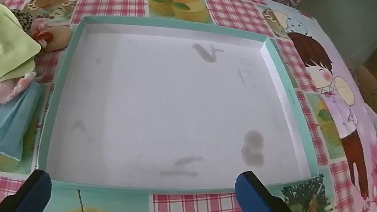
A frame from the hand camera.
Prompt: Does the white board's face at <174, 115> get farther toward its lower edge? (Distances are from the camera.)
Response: nope

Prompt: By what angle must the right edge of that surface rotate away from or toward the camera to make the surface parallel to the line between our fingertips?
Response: turn it toward the camera by 3 degrees

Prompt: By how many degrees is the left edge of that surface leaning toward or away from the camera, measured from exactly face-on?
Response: toward by 12 degrees

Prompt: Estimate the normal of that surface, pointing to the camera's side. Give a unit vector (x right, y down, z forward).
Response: (0.23, -0.54, -0.81)

